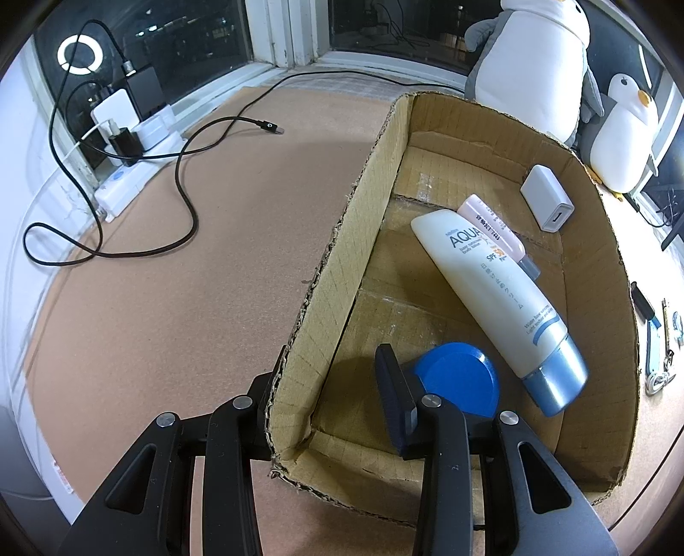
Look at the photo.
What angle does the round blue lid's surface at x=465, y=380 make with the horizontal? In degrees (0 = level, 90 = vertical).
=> 5 degrees.
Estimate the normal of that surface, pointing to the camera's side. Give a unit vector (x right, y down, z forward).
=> (-0.07, -0.44, -0.90)
